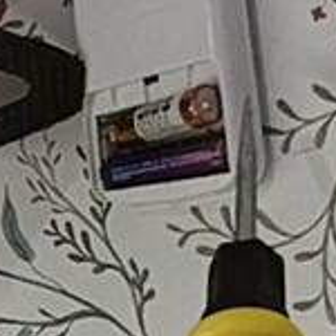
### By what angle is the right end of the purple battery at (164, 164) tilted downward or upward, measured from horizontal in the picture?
Upward by 10 deg

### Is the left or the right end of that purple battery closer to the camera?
The right end

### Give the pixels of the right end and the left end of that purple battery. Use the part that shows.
(227, 153) and (102, 174)

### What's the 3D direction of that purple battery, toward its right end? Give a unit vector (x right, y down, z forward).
(0.79, -0.13, -0.59)

